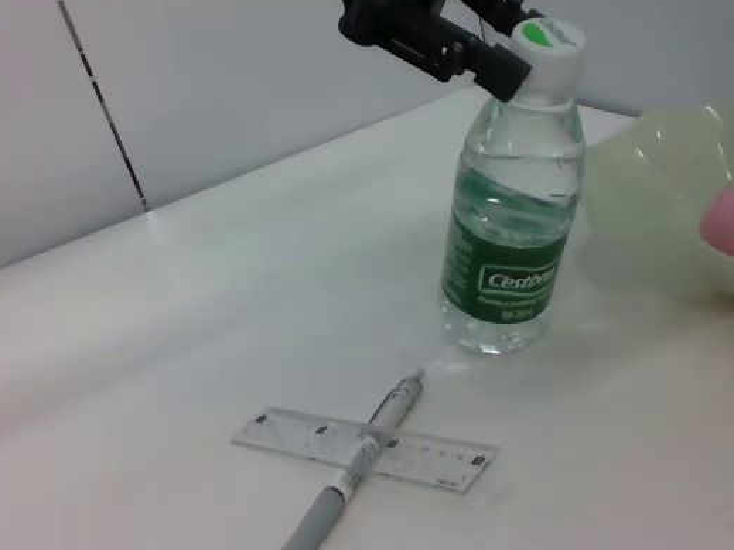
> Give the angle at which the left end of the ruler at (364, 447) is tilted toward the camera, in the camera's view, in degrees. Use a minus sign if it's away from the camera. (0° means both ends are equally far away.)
-41
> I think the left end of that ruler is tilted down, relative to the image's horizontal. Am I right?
no
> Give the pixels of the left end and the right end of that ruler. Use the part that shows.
(236, 420) and (494, 476)
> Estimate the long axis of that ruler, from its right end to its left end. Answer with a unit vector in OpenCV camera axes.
x=-0.75, y=-0.03, z=0.66
